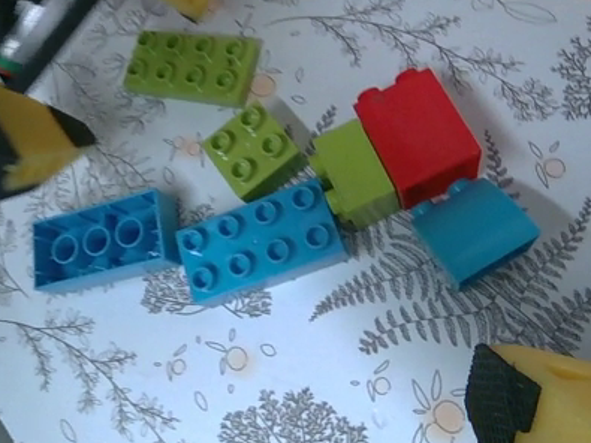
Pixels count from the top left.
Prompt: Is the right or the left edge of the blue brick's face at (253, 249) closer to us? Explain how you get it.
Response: Normal (right, down, forward): [-0.22, -0.22, -0.95]
Result: Right.

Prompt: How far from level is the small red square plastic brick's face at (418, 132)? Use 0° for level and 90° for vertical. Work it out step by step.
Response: Normal (right, down, forward): [-0.21, -0.23, -0.95]
Up: [-0.22, -0.21, -0.95]
Result: 1°.

